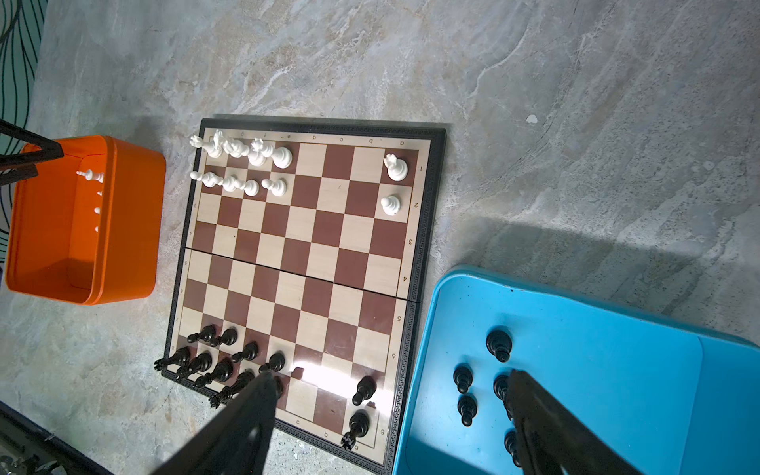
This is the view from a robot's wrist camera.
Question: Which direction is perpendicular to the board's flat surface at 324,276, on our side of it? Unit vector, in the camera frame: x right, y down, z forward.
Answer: x=-0.32, y=-0.06, z=-0.94

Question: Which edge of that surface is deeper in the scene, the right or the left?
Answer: left

